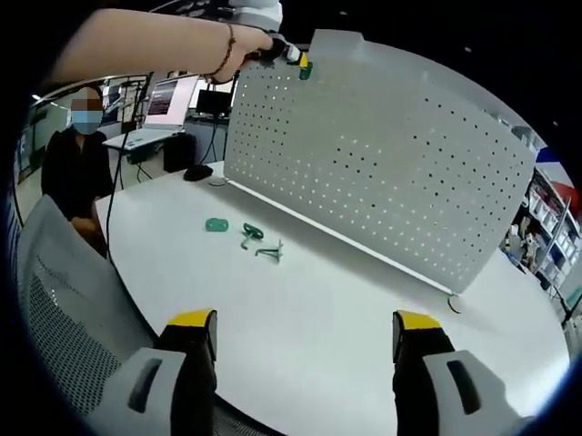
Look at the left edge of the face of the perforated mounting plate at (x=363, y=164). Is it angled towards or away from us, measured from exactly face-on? away
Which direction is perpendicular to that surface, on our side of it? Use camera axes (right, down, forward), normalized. [-0.53, 0.34, -0.78]
